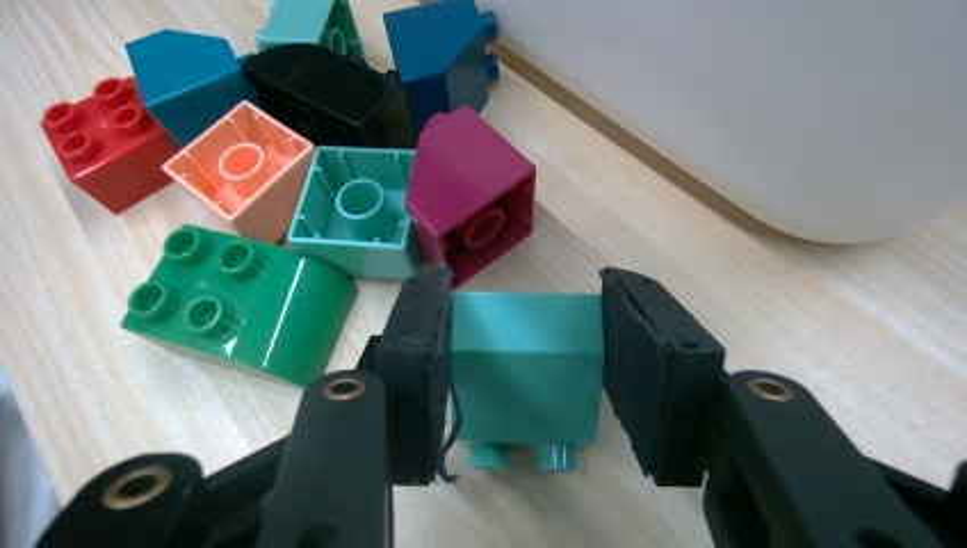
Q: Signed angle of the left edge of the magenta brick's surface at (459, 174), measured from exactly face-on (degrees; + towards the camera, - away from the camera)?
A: -8
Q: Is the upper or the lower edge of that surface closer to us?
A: The lower edge.
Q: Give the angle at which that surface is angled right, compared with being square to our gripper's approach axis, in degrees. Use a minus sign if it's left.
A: -6
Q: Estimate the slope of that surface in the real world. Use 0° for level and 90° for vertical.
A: 1°.
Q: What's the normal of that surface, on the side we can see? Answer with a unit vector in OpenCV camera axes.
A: x=-0.07, y=-0.43, z=-0.90
